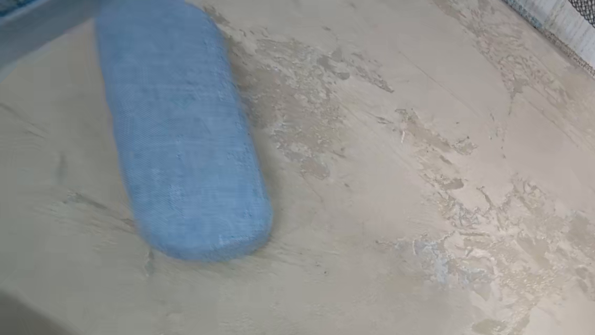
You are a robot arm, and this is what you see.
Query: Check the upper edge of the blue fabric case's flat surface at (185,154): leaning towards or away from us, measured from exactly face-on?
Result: away
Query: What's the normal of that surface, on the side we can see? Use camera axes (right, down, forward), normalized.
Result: (0.04, -0.56, -0.83)
